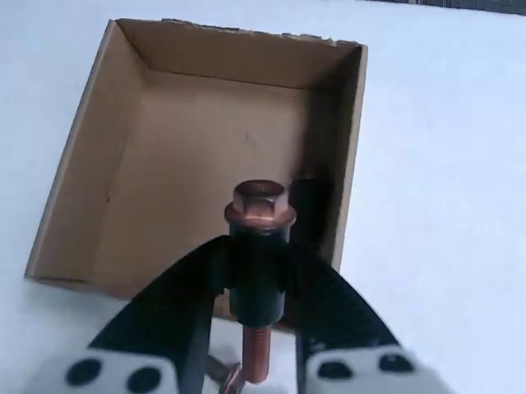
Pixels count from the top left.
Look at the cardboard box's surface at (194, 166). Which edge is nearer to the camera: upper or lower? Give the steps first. Normal (right, down, forward): (-0.10, -0.27, -0.96)
Result: lower
